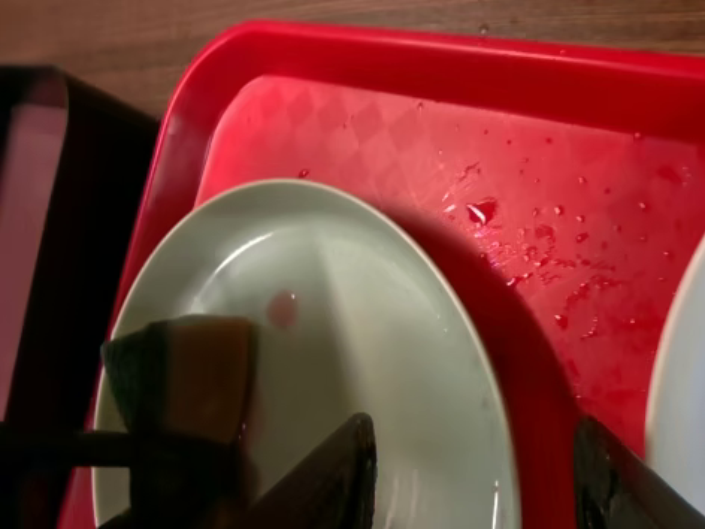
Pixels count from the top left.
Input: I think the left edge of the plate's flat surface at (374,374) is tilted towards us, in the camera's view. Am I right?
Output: Nope
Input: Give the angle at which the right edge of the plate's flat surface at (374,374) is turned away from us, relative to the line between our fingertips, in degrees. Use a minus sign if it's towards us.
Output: -27
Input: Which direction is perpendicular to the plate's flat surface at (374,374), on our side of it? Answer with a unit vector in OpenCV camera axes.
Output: (-0.67, -0.07, -0.74)
